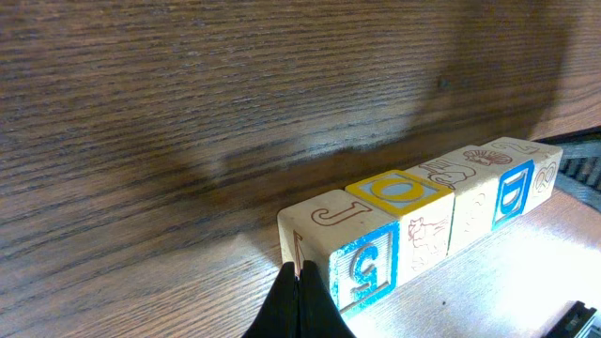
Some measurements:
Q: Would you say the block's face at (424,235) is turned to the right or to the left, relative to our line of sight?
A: to the right
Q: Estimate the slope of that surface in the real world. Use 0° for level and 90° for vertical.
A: 2 degrees
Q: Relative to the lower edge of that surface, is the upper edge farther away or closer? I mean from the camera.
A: closer
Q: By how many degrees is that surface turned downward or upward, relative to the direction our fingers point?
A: upward by 9 degrees
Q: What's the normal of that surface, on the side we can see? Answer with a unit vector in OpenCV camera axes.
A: [0.53, 0.25, -0.81]
